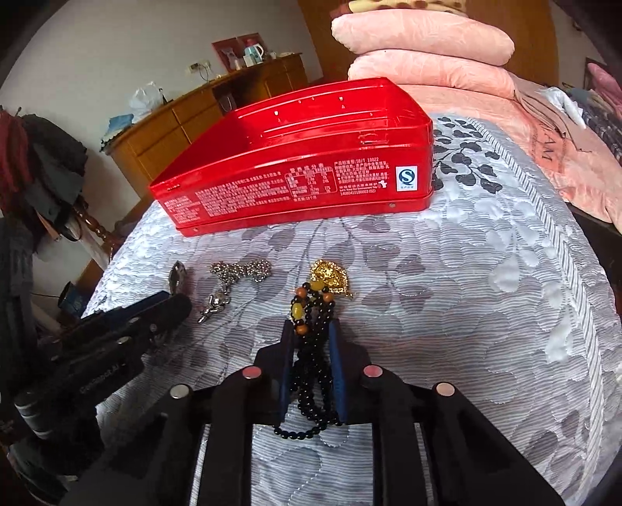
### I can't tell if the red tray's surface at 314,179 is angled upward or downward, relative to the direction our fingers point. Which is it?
down

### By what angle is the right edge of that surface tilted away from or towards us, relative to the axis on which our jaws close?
towards by 8°

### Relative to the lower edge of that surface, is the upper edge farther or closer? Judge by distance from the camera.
closer

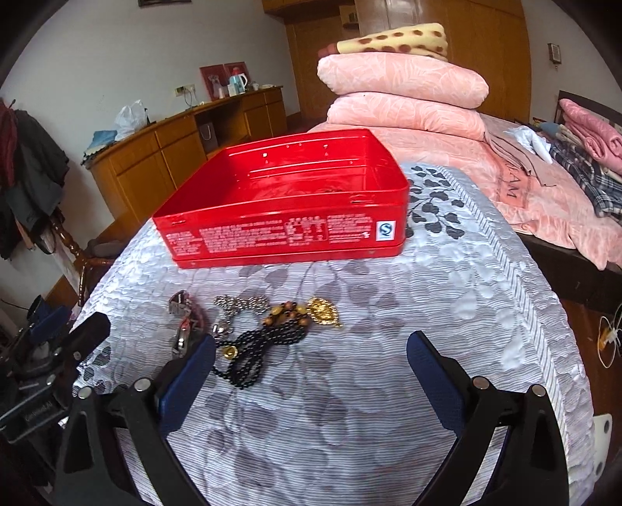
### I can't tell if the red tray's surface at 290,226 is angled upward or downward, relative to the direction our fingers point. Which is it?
down

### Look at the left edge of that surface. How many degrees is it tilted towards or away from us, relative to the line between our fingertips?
away by 3°

